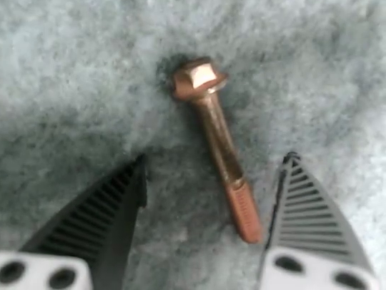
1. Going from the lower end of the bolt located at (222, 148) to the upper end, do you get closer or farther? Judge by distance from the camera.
Closer.
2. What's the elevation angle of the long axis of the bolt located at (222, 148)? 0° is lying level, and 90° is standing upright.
5°.
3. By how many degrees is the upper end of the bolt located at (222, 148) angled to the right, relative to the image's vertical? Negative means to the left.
-20
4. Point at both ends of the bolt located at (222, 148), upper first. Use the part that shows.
(190, 61) and (256, 242)
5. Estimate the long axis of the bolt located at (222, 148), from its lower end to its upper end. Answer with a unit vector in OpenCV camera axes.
x=-0.33, y=-0.85, z=-0.41
